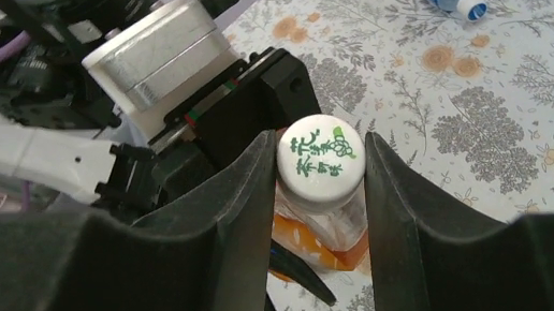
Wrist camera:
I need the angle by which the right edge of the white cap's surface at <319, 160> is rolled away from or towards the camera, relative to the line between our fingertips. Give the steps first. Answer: Normal (right, down, forward): (-0.15, -0.32, -0.93)
Line between the fingertips: (0.99, 0.01, -0.12)
Result: Towards by 2°
